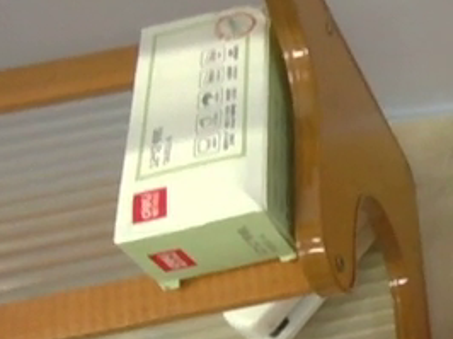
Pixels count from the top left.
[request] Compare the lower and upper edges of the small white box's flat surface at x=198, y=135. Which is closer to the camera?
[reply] The lower edge.
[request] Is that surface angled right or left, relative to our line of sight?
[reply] Left.
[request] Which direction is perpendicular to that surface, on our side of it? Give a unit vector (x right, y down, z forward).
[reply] (-0.43, -0.55, -0.72)
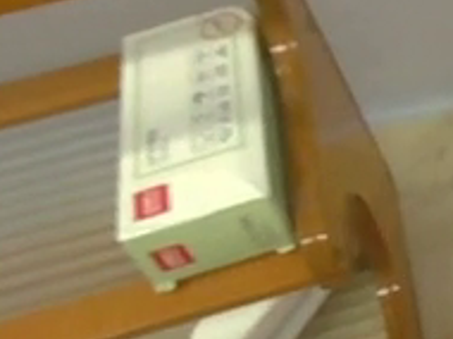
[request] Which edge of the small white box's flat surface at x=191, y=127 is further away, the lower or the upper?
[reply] The upper edge.
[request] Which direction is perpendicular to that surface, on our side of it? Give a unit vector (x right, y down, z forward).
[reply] (-0.37, -0.59, -0.72)
